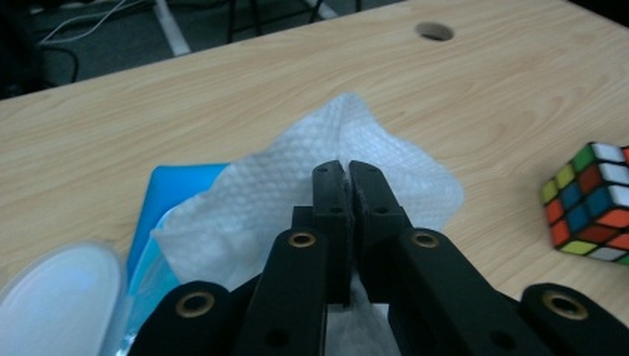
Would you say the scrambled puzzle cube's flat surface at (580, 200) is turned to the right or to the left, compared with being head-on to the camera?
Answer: To the left
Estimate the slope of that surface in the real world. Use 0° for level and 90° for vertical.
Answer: 88 degrees
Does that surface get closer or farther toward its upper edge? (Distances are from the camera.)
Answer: Farther
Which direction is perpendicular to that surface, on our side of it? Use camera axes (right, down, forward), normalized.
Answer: x=-0.97, y=-0.22, z=0.08
